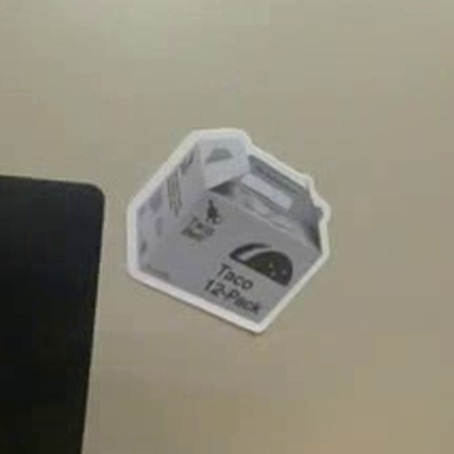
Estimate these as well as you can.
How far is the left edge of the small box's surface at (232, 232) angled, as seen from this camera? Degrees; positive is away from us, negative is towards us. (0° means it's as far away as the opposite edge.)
-13
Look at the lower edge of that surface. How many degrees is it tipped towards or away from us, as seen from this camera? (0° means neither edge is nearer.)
Towards by 1 degree
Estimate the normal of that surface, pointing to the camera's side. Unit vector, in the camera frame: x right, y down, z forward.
(0.22, -0.03, -0.98)
